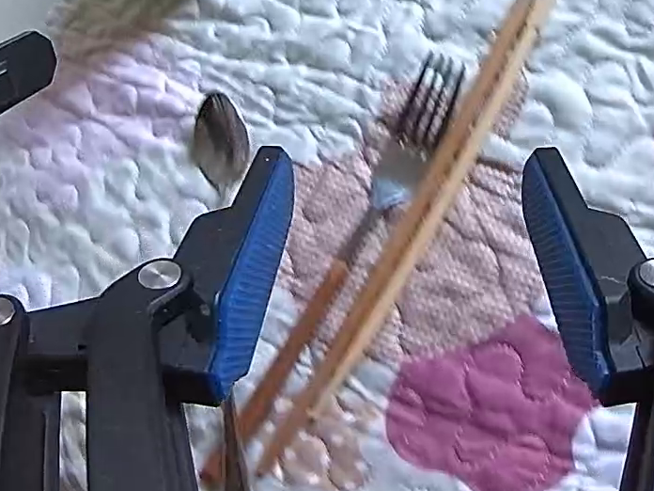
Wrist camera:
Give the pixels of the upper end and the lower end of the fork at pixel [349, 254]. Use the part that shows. [455, 62] and [237, 438]
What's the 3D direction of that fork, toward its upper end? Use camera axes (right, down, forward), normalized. [0.50, -0.87, 0.02]
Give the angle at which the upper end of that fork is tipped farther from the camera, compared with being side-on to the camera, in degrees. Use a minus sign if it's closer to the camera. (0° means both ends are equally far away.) 2
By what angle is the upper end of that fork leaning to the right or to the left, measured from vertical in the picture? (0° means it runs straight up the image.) 30° right
